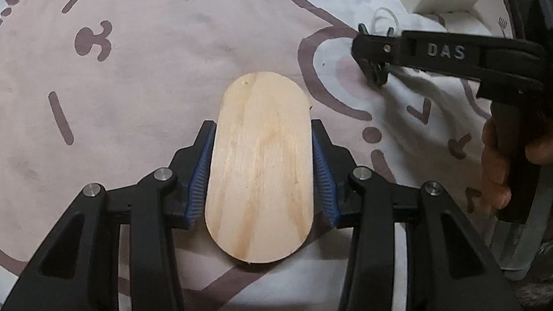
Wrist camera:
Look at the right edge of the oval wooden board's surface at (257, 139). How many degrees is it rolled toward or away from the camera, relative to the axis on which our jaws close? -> 1° away from the camera
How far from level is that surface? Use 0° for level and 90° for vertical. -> 10°
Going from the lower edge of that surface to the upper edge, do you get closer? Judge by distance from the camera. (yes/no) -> No
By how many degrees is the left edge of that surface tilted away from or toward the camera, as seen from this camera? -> 2° toward the camera
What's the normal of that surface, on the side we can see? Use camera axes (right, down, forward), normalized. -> x=0.10, y=-0.28, z=-0.96
